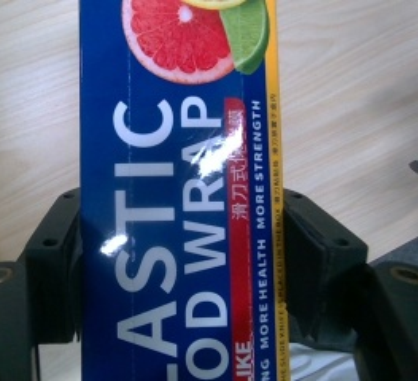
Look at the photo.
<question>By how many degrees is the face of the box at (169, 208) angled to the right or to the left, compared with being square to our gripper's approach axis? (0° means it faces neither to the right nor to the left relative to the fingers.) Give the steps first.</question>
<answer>Normal (right, down, forward): [0.22, -0.07, -0.97]
Fingers: [-0.17, -0.30, 0.94]
Result: 2 degrees to the right</answer>
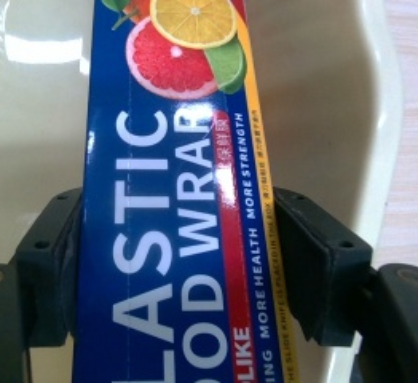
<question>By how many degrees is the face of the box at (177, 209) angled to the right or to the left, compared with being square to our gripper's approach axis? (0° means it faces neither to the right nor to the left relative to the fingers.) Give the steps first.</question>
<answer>Normal (right, down, forward): [0.24, -0.26, -0.93]
Fingers: [-0.18, -0.30, 0.94]
Result: 4 degrees to the right</answer>
